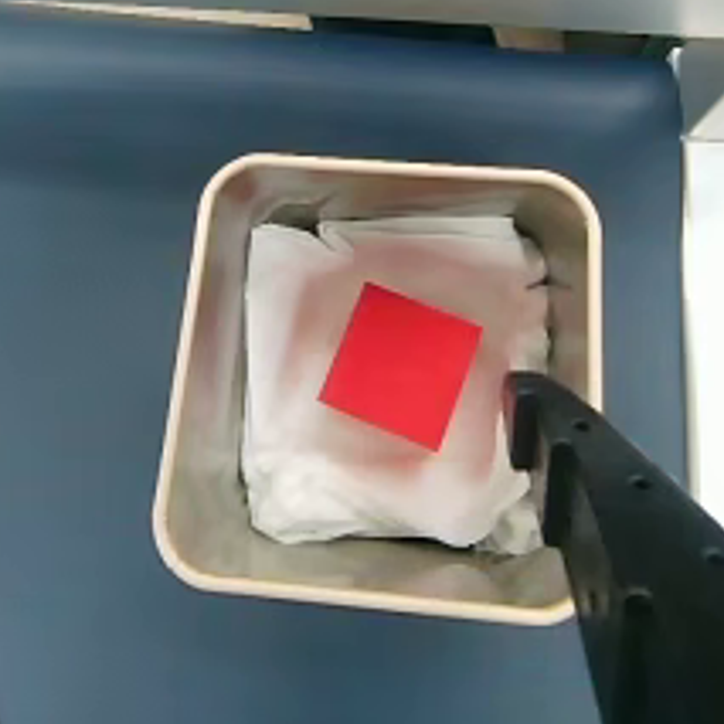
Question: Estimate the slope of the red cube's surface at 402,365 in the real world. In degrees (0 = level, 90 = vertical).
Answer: 3 deg.

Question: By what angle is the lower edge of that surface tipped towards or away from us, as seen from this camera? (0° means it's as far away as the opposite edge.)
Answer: Towards us by 5 deg.

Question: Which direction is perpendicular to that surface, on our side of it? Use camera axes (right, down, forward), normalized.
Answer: x=-0.03, y=-0.09, z=-1.00

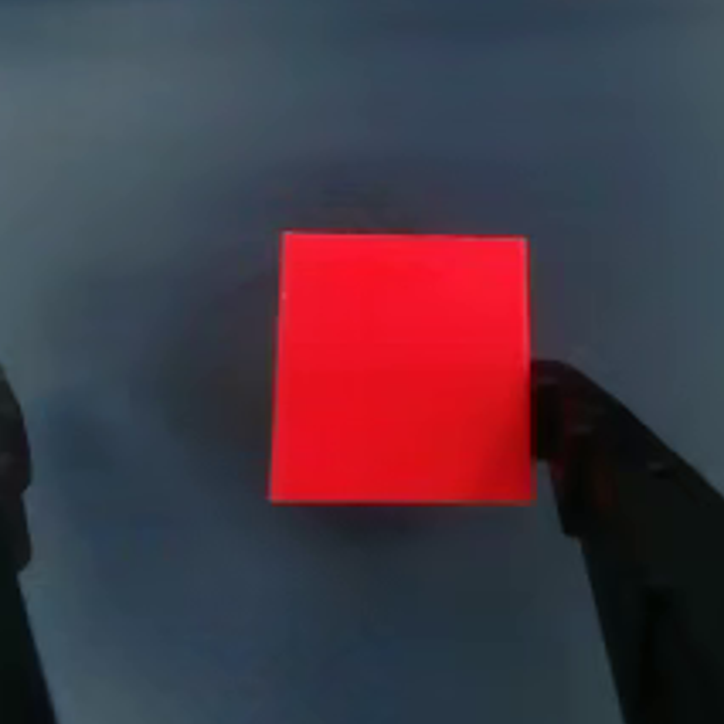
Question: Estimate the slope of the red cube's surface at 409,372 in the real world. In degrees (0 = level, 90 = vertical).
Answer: 3 deg.

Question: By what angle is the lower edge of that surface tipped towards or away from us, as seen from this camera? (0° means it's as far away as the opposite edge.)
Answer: 0 deg.

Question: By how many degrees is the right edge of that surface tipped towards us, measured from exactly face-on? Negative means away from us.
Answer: -5

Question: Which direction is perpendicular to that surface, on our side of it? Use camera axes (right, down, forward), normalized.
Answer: x=0.03, y=-0.01, z=-1.00

